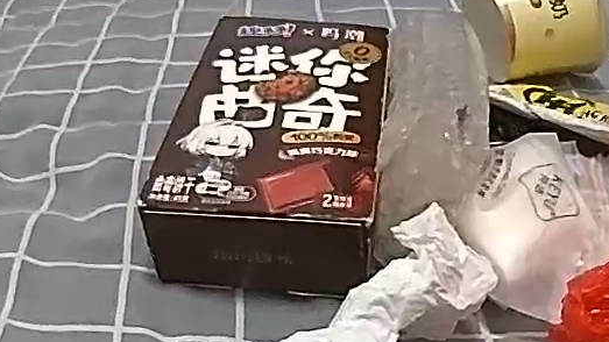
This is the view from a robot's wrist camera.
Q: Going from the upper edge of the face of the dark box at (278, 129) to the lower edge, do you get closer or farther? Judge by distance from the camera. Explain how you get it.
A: Normal (right, down, forward): x=-0.01, y=-0.76, z=-0.65
Result: Closer
